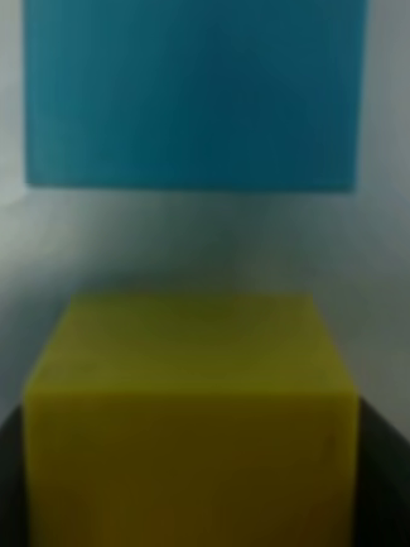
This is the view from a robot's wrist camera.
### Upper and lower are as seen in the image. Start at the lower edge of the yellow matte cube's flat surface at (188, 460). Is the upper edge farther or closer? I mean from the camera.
closer

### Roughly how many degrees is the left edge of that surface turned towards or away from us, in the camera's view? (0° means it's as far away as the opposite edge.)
towards by 3°

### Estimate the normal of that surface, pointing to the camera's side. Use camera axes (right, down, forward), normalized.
(0.07, 0.22, -0.97)

